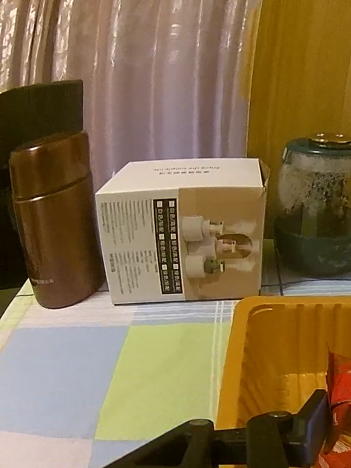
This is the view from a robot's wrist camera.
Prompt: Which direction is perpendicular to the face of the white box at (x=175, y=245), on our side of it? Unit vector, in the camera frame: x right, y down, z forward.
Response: x=-0.16, y=0.37, z=-0.92

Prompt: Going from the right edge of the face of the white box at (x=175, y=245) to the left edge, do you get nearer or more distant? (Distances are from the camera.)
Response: More distant

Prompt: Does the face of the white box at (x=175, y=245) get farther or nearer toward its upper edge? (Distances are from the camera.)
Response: Nearer

